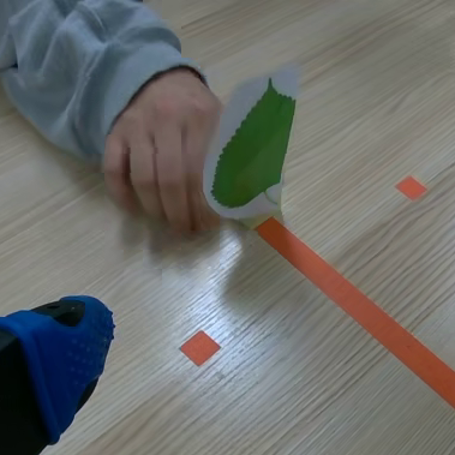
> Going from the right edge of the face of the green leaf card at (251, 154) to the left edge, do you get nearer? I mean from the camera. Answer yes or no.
yes
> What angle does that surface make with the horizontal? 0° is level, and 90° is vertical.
87°
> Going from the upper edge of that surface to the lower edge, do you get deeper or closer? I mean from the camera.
deeper
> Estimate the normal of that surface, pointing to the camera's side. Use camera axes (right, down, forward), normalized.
(0.54, 0.65, -0.53)
